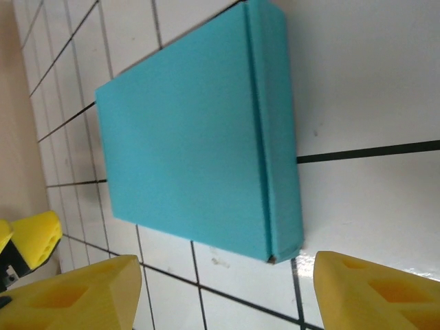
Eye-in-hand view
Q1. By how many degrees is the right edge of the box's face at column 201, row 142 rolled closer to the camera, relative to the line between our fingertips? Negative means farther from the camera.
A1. 44

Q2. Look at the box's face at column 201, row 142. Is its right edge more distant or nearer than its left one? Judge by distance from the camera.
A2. Nearer

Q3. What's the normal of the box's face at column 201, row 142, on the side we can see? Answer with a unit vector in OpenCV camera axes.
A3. x=-0.71, y=0.11, z=-0.70

